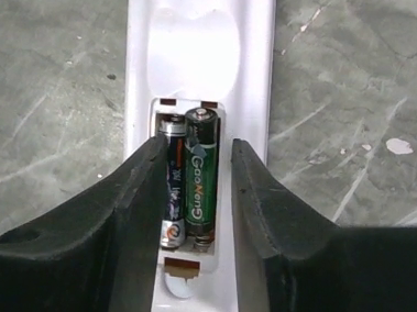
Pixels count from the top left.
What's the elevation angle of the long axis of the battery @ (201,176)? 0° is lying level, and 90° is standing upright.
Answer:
9 degrees
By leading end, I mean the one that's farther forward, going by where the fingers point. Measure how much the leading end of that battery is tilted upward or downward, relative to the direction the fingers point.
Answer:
53 degrees up
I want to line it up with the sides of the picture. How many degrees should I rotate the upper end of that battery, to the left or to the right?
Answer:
Turn it 1 degree left
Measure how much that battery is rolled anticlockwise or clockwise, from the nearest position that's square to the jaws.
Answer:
1 degree clockwise
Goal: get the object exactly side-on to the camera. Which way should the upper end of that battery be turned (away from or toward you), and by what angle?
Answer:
Turn it 24 degrees away from me
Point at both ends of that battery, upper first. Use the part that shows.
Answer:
(202,107) and (200,248)
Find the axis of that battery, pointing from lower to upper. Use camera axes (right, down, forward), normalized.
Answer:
(0.02, -0.93, -0.36)
